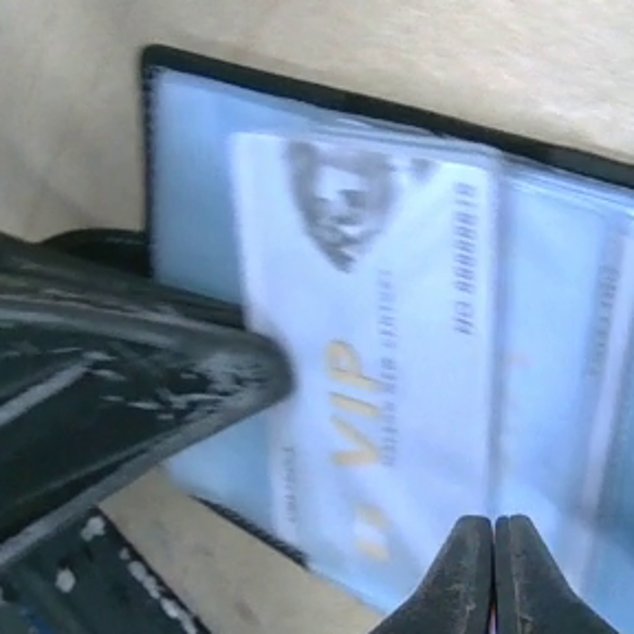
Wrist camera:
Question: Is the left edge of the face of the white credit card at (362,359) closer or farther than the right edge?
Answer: Farther

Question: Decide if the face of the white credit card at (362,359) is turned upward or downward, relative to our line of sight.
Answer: Downward

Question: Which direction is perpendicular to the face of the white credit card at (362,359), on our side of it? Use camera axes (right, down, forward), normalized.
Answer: (-0.69, 0.27, -0.68)

